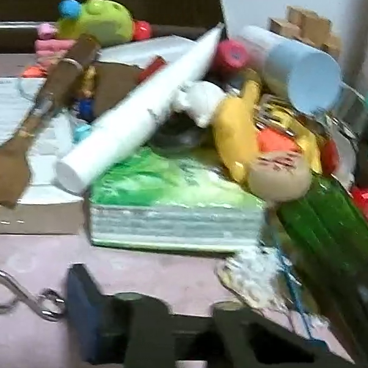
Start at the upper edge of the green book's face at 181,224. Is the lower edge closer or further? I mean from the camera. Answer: further
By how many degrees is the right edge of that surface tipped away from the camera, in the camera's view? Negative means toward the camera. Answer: 5
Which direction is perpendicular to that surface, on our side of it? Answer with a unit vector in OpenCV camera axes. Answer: x=0.08, y=0.43, z=-0.90
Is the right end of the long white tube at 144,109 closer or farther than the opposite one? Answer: farther
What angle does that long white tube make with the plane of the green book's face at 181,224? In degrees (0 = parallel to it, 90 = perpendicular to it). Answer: 49 deg
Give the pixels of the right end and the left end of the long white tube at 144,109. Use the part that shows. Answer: 224,30 and 62,187
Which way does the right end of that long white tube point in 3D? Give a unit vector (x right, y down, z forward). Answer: x=0.52, y=-0.62, z=0.59
